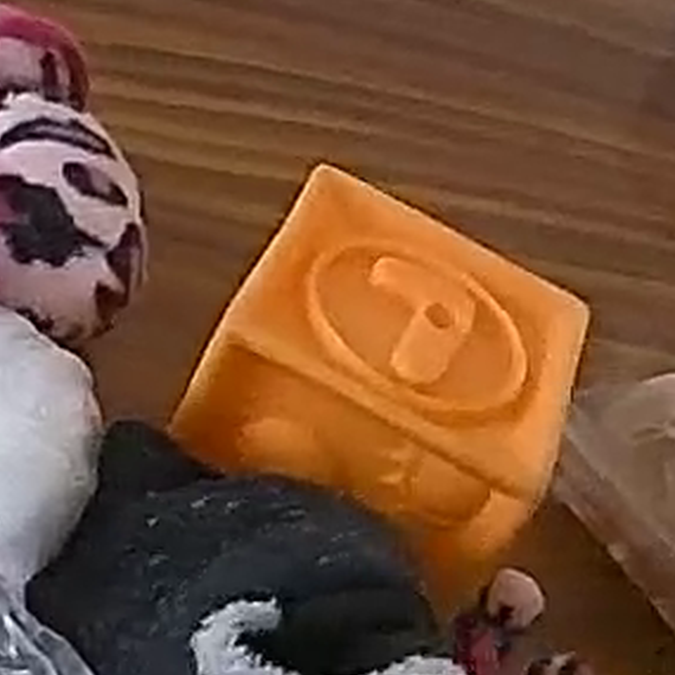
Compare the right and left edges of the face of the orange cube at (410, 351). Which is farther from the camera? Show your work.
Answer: Normal (right, down, forward): [0.40, -0.68, -0.62]
Result: Right.
